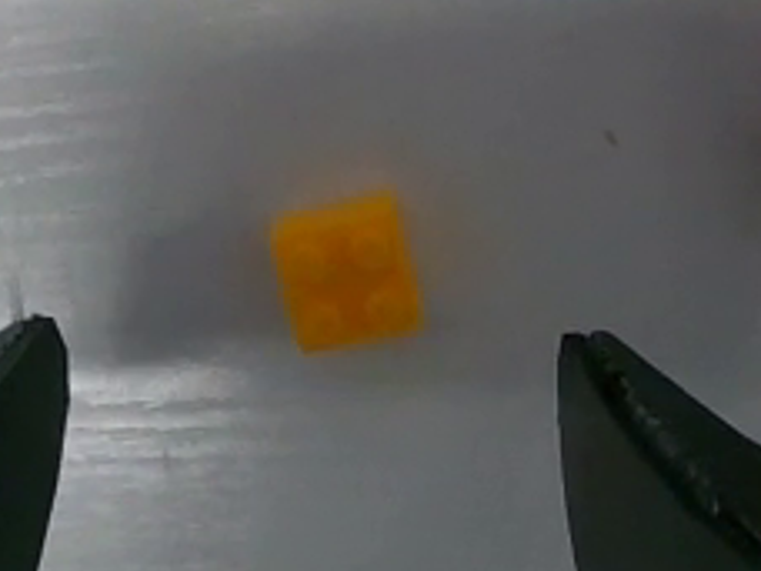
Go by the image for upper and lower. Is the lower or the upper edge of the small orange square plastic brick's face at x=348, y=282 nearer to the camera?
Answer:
The upper edge.
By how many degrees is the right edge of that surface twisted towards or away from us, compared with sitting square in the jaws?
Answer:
Away from us by 4°.
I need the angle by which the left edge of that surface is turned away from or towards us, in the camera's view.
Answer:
Towards us by 3°.
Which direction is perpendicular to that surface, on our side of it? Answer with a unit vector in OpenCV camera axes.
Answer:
x=0.07, y=0.15, z=-0.99
